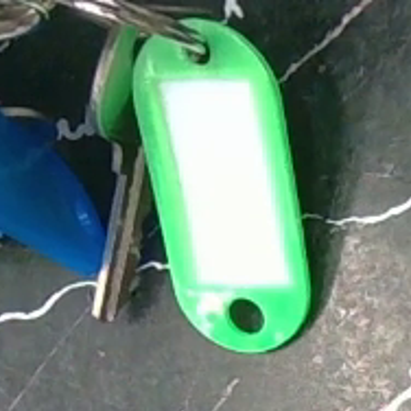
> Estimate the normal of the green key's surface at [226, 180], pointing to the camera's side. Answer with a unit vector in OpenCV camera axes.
x=-0.30, y=0.20, z=-0.93
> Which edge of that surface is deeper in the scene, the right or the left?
the left edge
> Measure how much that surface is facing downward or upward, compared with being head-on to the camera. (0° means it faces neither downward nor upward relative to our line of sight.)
downward by 10°
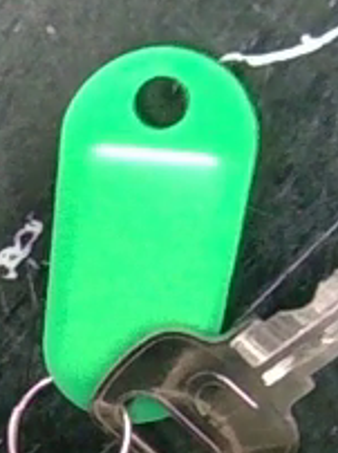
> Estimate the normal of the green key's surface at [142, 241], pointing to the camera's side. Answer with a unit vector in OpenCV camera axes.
x=-0.17, y=0.30, z=-0.94
